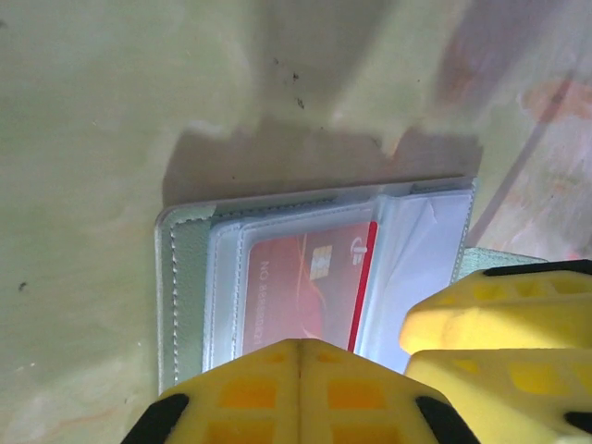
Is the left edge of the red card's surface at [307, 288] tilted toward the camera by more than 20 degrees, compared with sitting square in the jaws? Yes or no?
yes

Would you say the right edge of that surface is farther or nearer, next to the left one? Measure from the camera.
farther

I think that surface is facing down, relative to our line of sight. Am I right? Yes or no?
yes

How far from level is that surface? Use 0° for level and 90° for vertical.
2 degrees

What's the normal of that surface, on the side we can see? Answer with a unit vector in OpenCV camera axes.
(0.60, 0.29, -0.74)

